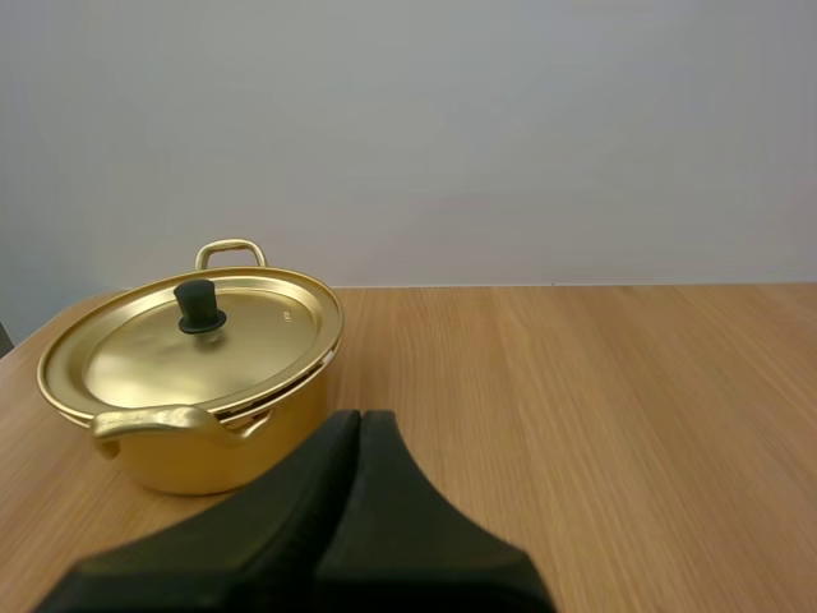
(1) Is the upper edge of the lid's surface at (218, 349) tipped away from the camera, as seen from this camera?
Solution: yes
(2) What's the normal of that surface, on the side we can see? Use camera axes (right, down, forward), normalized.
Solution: x=-0.03, y=-0.87, z=-0.49
